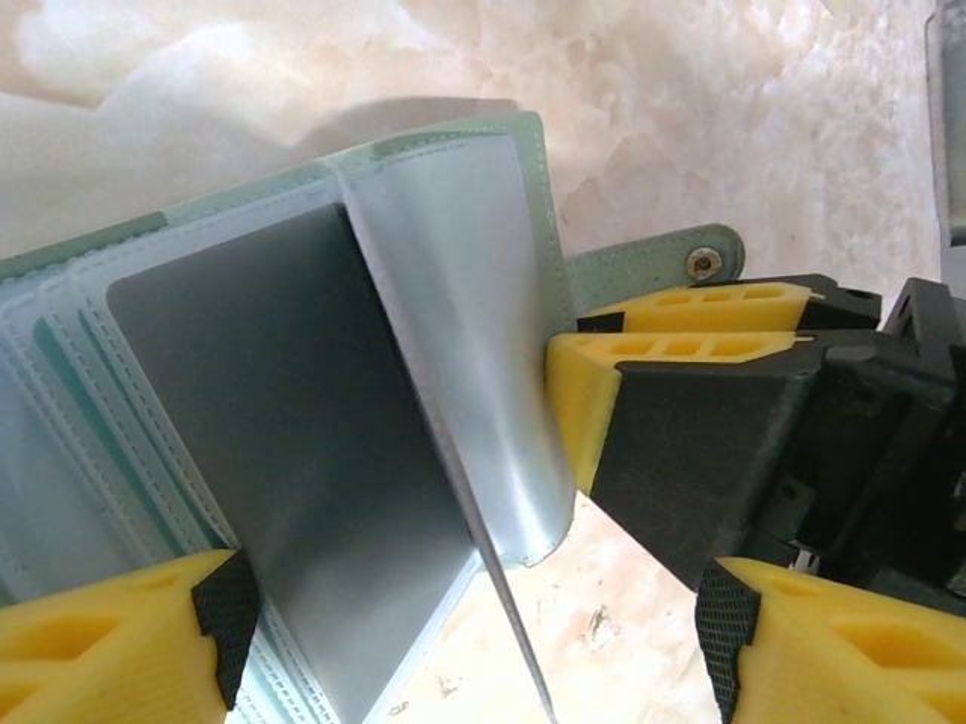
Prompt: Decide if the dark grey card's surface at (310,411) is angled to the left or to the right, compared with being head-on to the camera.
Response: to the right

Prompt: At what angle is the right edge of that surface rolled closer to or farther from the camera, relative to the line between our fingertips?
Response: farther from the camera by 53 deg

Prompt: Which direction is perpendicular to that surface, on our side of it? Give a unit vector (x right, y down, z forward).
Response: x=0.81, y=-0.04, z=-0.59

